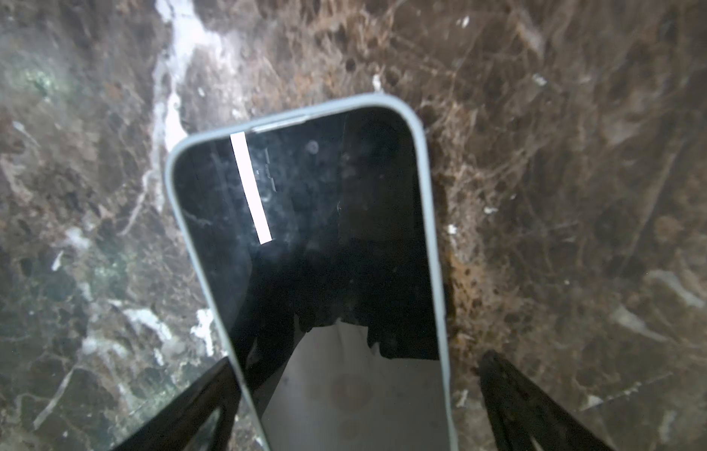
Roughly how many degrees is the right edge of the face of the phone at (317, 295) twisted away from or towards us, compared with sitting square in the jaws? 2 degrees towards us
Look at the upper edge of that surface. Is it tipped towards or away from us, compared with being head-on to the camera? towards us
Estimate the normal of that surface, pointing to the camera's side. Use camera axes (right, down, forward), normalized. (-0.05, 0.29, -0.96)
